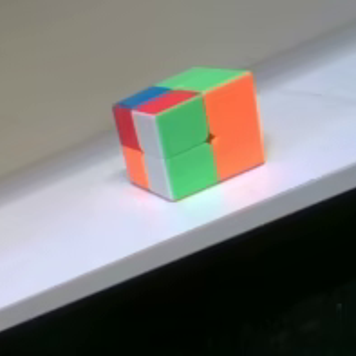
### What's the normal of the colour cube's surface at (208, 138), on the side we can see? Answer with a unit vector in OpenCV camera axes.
x=0.46, y=0.26, z=-0.85

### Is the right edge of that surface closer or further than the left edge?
further

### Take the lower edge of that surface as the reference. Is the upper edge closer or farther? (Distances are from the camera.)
closer

